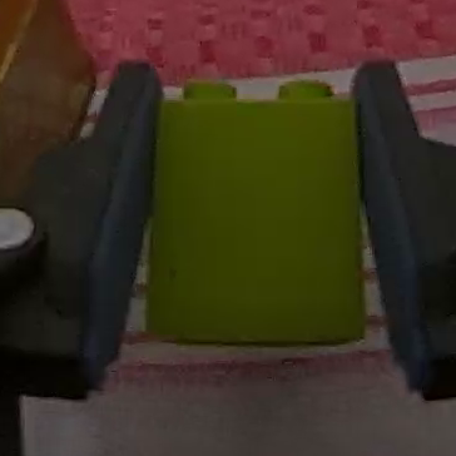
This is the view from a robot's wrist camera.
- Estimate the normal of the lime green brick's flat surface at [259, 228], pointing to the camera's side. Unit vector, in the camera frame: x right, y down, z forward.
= (-0.11, -0.11, -0.99)
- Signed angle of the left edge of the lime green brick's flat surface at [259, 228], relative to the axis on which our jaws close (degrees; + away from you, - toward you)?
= 5
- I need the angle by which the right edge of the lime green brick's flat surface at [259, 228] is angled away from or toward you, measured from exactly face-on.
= 4° toward.
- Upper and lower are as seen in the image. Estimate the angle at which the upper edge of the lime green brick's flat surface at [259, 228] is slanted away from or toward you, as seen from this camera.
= 6° away.
